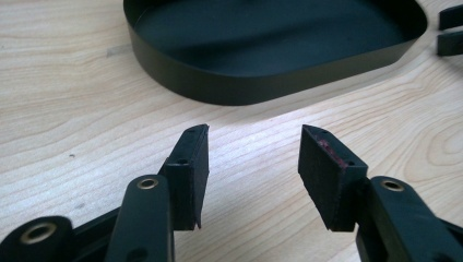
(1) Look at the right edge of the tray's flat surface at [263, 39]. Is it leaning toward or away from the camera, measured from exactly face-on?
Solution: away
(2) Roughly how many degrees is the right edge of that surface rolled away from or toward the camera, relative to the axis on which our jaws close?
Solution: 9° away
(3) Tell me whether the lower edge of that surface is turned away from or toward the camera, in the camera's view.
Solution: toward
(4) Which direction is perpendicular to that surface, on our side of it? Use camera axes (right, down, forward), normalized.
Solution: (0.17, -0.53, -0.83)
